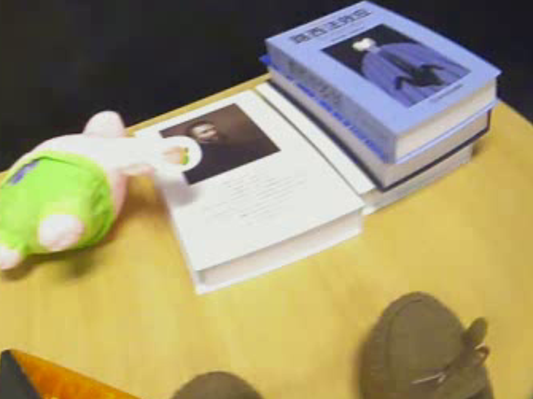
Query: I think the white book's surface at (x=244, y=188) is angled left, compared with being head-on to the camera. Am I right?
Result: Yes
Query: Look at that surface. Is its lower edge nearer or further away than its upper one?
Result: Nearer
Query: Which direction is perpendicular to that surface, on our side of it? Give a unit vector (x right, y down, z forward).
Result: x=-0.09, y=-0.74, z=-0.66
